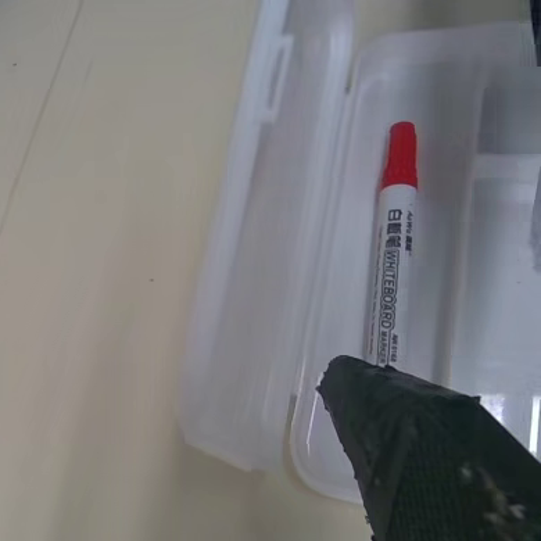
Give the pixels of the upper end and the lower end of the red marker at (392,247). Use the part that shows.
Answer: (401,122) and (383,364)
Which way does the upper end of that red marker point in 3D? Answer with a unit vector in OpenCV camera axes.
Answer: (0.09, -0.95, 0.31)
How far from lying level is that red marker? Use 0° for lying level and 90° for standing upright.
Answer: 5 degrees.
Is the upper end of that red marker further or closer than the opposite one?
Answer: Further.
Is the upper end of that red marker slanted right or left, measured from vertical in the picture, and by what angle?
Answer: Right by 4 degrees.
